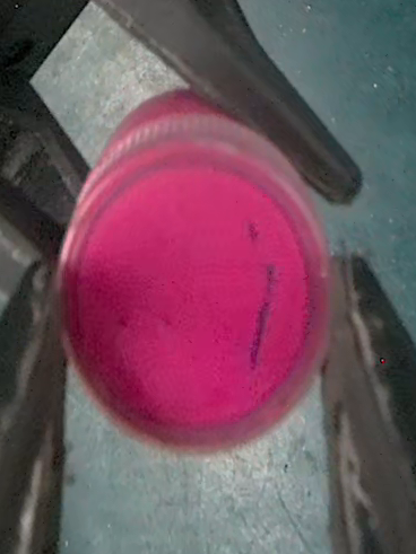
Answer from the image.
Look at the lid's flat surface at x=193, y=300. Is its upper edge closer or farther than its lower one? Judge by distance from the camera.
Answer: Closer
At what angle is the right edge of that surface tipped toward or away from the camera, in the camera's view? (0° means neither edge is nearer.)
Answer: 3° toward
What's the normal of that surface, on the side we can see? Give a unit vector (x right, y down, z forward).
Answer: [-0.03, 0.33, -0.94]
